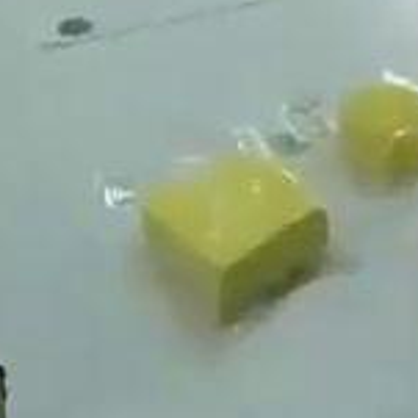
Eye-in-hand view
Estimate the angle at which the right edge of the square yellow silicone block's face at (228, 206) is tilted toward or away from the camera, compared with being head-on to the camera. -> 4 degrees away
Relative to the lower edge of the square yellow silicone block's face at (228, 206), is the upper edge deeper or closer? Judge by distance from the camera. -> Deeper
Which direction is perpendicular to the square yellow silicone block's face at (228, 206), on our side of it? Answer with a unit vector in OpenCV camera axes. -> (0.03, -0.72, -0.69)
